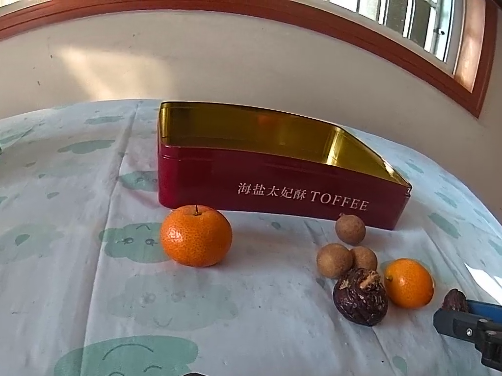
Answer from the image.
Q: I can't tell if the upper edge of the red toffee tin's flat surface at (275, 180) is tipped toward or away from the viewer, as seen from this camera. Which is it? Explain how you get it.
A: Normal (right, down, forward): x=0.23, y=0.44, z=-0.87
Result: toward the viewer
